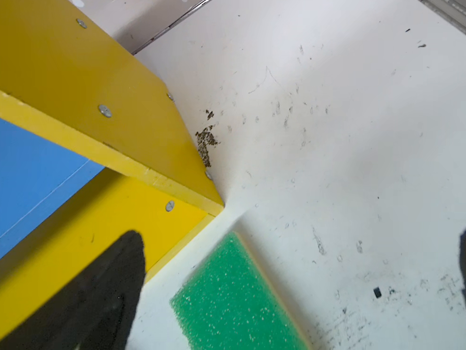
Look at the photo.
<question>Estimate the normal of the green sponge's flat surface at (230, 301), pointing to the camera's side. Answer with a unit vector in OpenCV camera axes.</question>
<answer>x=-0.51, y=-0.29, z=-0.81</answer>
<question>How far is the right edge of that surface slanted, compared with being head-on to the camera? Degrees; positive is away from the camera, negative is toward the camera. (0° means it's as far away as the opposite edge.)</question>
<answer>-30</answer>
